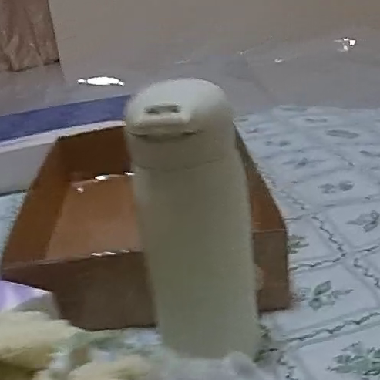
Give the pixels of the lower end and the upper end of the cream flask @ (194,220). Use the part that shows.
(211,363) and (173,79)

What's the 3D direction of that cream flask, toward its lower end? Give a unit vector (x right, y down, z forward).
[0.12, 0.93, 0.34]

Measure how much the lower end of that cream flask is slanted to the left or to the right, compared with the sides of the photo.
8 degrees right.

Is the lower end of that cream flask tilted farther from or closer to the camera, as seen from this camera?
Farther.

